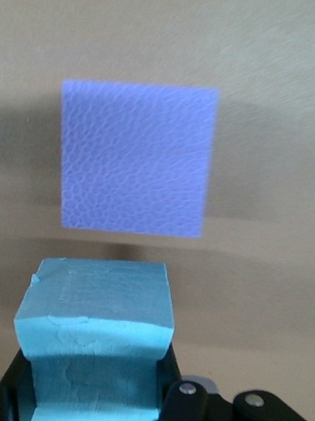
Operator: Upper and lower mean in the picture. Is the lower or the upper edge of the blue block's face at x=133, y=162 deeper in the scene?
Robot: Lower.
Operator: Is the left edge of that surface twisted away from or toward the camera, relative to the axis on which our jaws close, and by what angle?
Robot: Away by 6 degrees.
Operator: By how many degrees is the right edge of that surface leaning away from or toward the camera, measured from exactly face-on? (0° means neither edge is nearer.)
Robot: Toward by 4 degrees.
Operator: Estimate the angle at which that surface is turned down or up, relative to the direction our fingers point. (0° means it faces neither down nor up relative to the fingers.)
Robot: Down by 12 degrees.
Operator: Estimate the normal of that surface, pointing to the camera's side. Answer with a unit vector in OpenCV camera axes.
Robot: [0.00, 0.27, -0.96]
